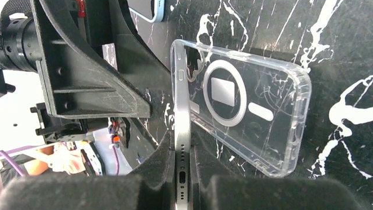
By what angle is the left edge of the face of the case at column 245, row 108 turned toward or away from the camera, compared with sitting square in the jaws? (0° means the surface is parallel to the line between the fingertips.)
56 degrees away
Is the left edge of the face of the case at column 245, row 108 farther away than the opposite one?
Yes
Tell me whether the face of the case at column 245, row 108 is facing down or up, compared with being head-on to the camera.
Down
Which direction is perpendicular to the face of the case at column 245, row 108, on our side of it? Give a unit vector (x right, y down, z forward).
x=-0.82, y=0.21, z=-0.52
